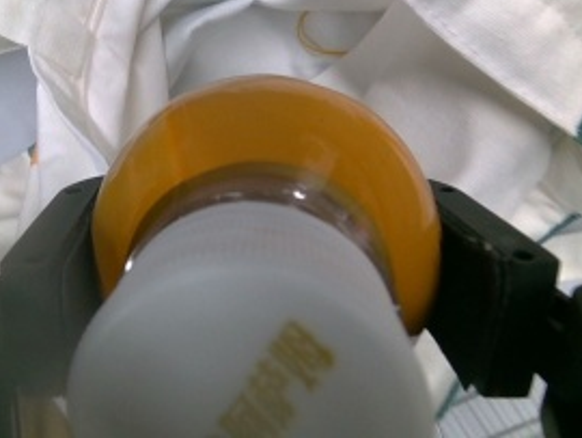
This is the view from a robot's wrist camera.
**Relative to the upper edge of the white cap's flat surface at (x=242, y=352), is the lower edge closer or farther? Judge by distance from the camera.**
Farther

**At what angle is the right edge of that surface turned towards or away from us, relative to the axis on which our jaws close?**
5° towards

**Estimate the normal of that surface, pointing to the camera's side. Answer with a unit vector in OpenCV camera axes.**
[0.09, 0.11, -0.99]

